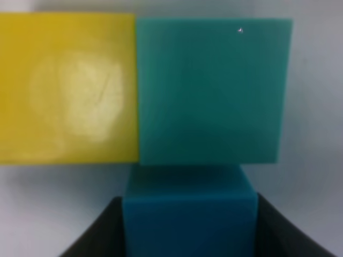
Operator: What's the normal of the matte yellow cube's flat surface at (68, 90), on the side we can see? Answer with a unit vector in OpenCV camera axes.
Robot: [0.06, 0.24, -0.97]
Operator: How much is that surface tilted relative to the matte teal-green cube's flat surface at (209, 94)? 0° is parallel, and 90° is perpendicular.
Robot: 2°
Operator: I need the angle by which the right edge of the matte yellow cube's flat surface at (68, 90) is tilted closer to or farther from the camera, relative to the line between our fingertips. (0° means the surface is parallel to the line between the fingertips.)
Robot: farther from the camera by 2°
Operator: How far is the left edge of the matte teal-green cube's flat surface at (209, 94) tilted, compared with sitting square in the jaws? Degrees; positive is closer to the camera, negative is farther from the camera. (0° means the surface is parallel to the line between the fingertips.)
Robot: 1
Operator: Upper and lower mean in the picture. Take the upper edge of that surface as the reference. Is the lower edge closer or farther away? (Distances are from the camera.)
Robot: farther away
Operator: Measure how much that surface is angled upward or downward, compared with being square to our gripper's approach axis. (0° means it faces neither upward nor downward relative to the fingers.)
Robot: upward by 8°
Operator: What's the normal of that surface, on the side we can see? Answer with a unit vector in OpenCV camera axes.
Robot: [0.04, 0.26, -0.97]
